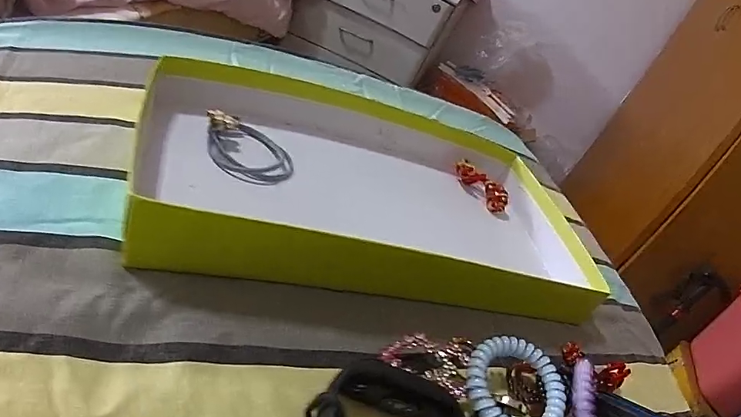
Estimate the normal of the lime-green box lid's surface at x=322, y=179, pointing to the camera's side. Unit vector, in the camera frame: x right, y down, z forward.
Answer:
(0.44, -0.73, -0.52)
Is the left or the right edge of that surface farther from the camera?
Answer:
Right
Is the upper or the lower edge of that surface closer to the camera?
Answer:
Lower
